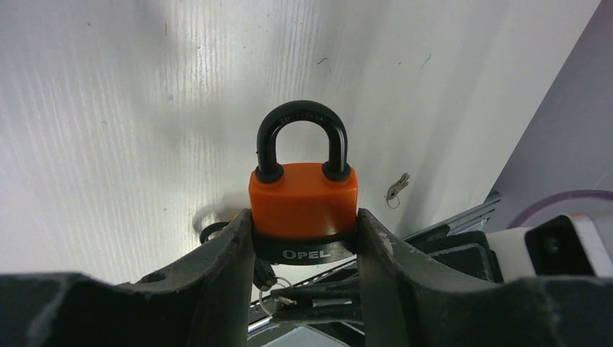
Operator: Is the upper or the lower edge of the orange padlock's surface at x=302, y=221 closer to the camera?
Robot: The upper edge.
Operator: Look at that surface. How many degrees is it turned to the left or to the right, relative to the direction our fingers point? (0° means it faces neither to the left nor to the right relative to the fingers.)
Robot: 1 degree to the right.
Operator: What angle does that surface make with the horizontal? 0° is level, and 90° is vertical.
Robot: 32 degrees.
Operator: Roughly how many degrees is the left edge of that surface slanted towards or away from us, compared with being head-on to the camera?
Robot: 0 degrees.
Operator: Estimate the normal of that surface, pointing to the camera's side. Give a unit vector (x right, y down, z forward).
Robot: [0.01, 0.47, -0.88]
